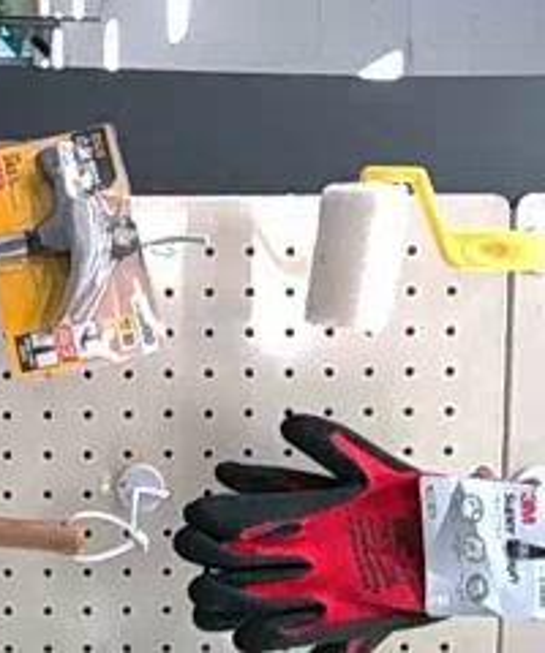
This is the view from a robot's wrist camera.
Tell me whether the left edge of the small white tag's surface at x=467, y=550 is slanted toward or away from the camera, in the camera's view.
Toward
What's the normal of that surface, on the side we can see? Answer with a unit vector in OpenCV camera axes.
x=0.60, y=-0.06, z=-0.80
